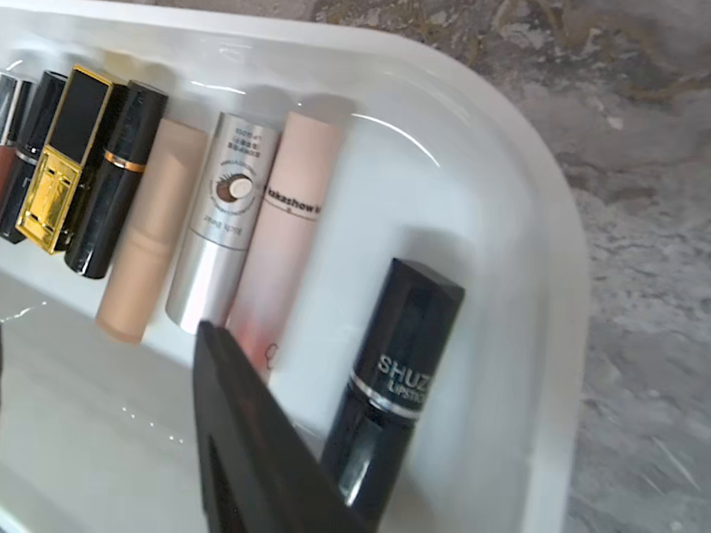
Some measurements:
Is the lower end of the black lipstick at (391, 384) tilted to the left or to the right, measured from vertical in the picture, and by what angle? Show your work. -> Ends: lower (344, 510); upper (433, 270)
Result: 20 deg left
